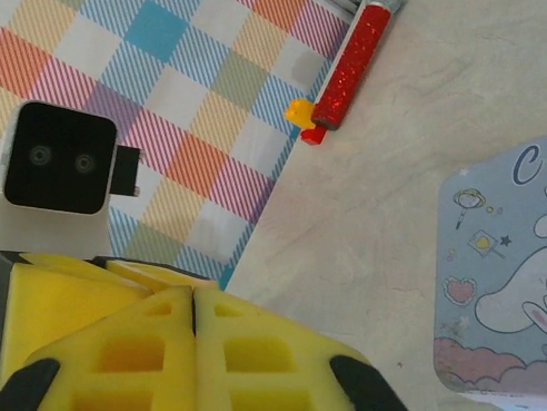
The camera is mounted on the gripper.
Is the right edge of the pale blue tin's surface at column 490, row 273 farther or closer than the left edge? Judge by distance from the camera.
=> closer
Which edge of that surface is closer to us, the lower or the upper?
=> lower
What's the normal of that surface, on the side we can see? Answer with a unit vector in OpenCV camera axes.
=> (-0.81, -0.42, -0.40)
